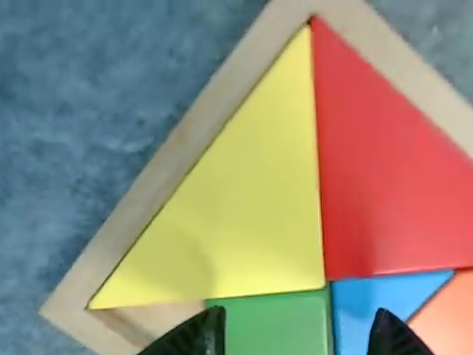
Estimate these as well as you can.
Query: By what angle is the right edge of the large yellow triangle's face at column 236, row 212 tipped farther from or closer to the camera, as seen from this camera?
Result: 4° closer to the camera
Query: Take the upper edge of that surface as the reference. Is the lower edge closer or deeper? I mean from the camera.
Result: Deeper
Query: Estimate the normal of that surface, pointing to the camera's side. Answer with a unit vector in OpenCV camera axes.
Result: [-0.07, 0.17, -0.98]
